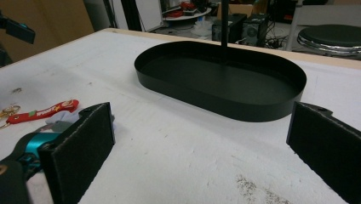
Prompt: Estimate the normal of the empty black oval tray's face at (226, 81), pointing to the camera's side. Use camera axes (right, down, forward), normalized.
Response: x=-0.12, y=-0.77, z=-0.62

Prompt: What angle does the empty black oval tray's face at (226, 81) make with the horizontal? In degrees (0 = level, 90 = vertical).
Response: 1°

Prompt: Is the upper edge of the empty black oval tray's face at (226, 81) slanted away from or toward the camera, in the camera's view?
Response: Away

